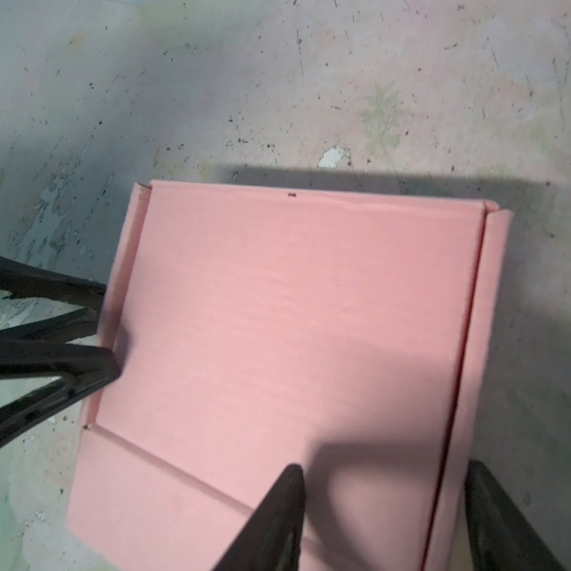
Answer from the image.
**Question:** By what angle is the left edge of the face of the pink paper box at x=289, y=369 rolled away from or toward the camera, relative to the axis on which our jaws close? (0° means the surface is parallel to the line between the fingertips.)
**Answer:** Away from the camera by 21°.

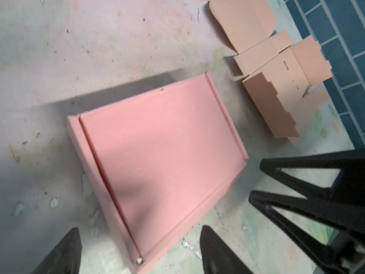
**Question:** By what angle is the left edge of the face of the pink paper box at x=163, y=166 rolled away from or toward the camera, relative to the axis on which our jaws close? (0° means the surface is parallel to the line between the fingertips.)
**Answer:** Toward the camera by 25°.

